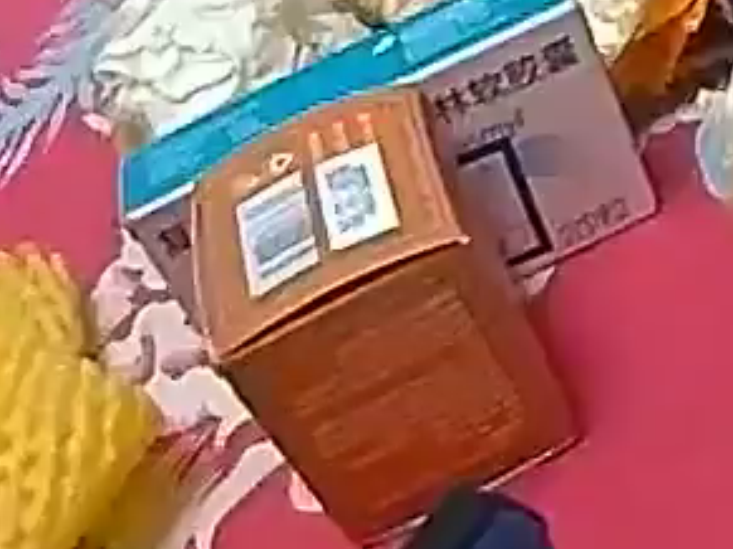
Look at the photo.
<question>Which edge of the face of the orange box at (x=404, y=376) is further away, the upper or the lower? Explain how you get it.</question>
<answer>Normal (right, down, forward): x=0.14, y=0.59, z=-0.80
Result: the lower edge</answer>
